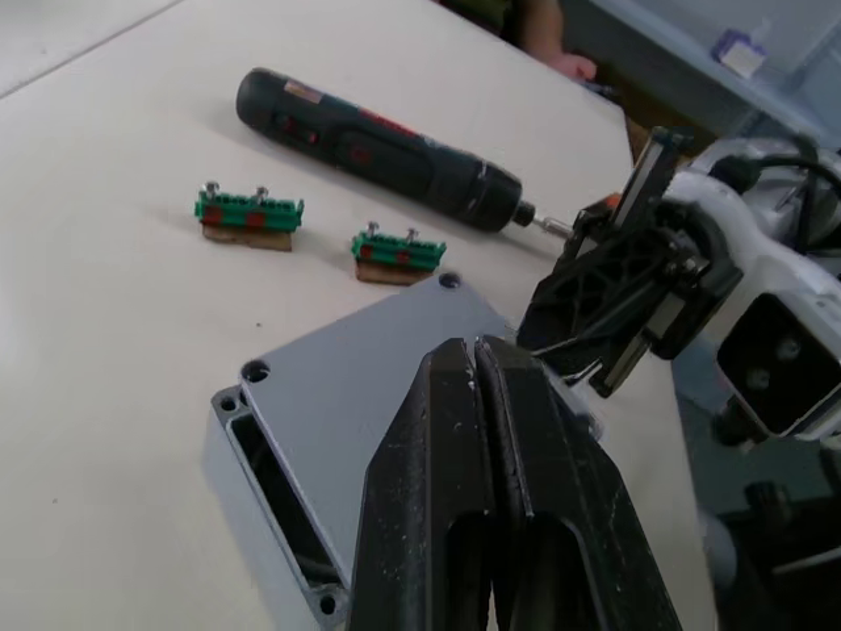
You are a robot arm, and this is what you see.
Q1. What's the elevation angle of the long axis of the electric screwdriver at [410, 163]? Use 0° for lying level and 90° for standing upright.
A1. 0 degrees

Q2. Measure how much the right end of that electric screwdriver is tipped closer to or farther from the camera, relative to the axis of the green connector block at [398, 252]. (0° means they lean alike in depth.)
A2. closer to the camera by 14 degrees

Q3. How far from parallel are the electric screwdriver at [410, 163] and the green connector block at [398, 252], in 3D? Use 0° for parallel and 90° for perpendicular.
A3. 18 degrees

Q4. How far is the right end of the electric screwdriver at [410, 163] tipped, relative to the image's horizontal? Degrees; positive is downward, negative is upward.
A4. 23

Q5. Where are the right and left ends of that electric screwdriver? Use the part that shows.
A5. [568, 233] and [239, 90]

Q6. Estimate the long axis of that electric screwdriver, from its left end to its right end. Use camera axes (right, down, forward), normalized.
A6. x=0.91, y=0.34, z=0.23

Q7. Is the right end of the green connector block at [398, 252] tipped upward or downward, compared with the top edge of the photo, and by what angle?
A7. downward by 8 degrees

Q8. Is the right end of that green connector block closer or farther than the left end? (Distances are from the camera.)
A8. farther

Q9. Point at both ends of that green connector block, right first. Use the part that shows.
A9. [444, 258] and [352, 245]

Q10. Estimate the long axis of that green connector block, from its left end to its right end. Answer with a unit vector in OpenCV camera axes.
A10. x=0.91, y=0.08, z=0.40

